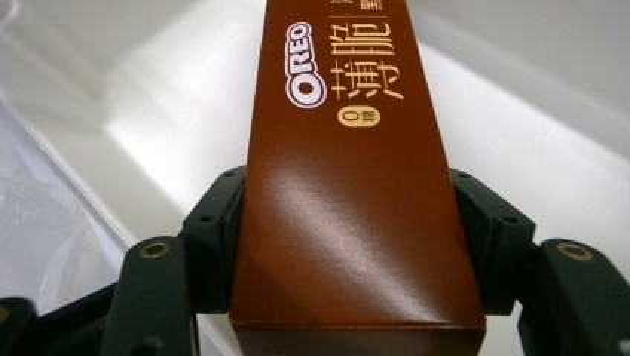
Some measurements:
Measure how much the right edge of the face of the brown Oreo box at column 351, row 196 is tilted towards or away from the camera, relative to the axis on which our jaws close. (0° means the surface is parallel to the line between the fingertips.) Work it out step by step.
Normal (right, down, forward): (-0.01, -0.52, -0.86)
Line between the fingertips: (1.00, 0.01, 0.01)
Result: 1° towards
